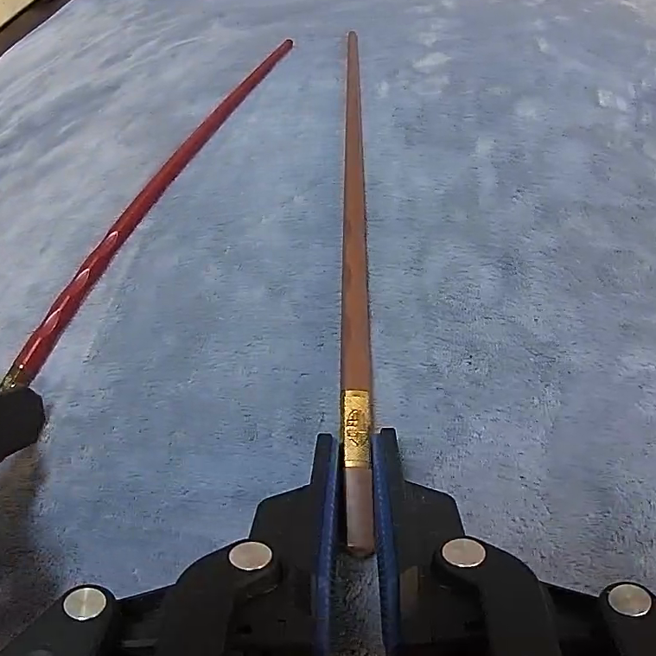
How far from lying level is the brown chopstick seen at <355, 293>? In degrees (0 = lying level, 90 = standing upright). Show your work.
Ends: upper <352, 32>; lower <358, 556>
Axis, lower to upper (right, down, forward): [0.02, -0.83, 0.56]
Up: [-0.19, -0.54, -0.82]
Result: 1 degree
